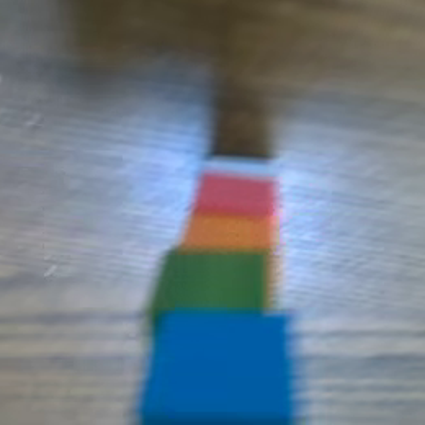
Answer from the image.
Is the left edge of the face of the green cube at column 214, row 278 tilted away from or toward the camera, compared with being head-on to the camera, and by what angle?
Toward the camera by 1 degree.

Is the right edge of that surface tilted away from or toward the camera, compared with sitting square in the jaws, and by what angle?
0 degrees.

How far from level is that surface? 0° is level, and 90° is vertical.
86 degrees.

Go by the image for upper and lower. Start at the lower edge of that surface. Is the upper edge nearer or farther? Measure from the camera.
Farther.

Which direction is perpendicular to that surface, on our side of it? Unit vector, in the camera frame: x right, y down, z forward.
[0.00, -0.89, -0.45]

